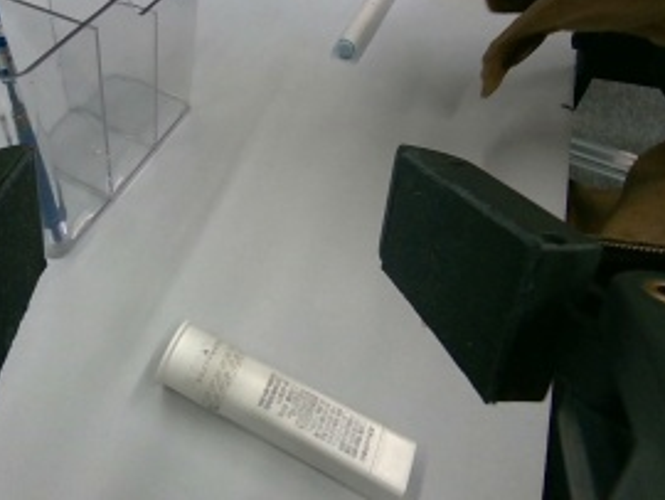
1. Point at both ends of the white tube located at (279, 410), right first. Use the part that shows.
(409, 479) and (166, 350)
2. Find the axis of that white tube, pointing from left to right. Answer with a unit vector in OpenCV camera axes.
x=0.91, y=0.41, z=0.04
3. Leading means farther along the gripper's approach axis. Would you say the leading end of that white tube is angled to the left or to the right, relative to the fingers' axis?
left
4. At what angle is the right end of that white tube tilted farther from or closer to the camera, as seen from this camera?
4° farther
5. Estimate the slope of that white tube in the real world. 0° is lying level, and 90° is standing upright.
2°
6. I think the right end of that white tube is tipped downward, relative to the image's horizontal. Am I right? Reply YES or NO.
YES
